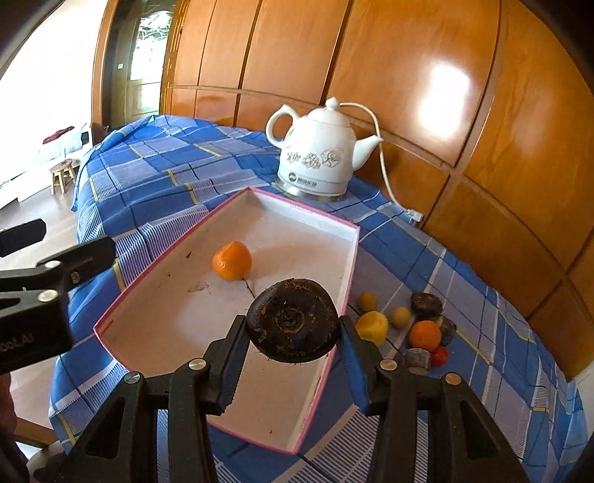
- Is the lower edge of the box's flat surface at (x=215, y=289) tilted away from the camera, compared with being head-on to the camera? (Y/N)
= N
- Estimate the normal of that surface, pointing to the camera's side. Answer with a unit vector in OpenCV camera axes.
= [0.22, -0.76, -0.61]
